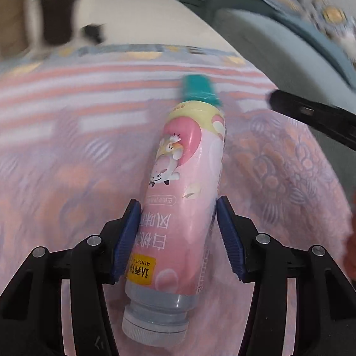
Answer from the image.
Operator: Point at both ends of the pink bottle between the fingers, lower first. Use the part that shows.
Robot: (150, 345) and (203, 75)
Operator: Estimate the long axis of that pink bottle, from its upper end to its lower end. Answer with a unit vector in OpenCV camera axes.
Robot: x=-0.19, y=0.92, z=-0.35
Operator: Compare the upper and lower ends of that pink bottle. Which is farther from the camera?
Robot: the upper end
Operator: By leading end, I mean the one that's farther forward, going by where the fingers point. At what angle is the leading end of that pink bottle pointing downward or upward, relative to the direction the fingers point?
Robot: upward by 47 degrees
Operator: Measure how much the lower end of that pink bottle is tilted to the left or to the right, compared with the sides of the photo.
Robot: to the left by 11 degrees
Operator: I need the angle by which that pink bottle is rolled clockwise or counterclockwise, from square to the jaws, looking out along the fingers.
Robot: clockwise by 14 degrees
